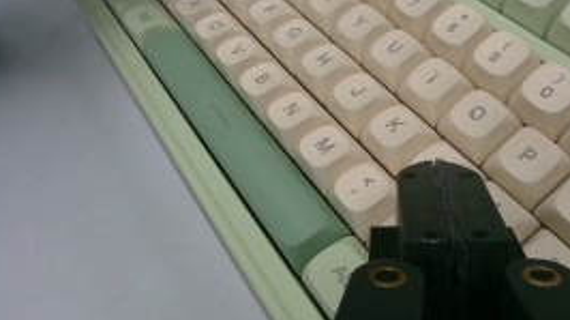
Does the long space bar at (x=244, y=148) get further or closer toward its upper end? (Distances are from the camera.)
Further
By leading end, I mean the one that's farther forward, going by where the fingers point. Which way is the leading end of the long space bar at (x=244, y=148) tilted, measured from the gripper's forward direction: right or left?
Left
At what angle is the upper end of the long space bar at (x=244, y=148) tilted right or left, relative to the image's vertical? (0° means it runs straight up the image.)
Left by 37 degrees
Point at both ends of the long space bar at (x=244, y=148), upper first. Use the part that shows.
(x=156, y=29) and (x=323, y=253)
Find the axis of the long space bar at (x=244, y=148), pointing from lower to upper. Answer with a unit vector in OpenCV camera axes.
x=-0.48, y=-0.61, z=0.63
